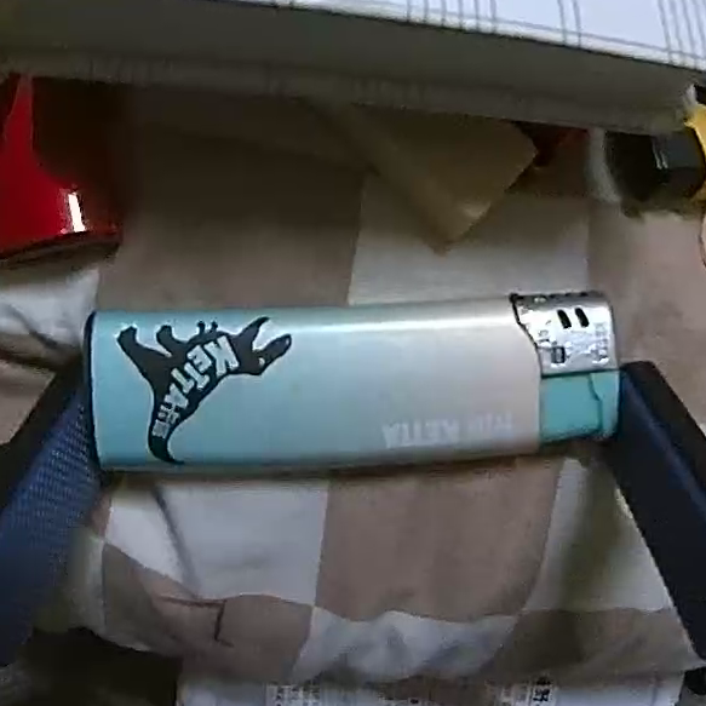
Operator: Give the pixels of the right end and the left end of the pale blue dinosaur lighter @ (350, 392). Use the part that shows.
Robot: (620, 365) and (79, 398)
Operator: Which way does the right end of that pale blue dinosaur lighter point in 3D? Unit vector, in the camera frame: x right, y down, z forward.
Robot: (0.99, -0.06, 0.09)
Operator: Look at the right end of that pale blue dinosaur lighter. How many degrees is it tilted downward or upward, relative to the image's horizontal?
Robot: 3° up
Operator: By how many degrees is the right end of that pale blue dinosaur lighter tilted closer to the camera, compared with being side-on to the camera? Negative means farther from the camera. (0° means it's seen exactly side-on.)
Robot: -5
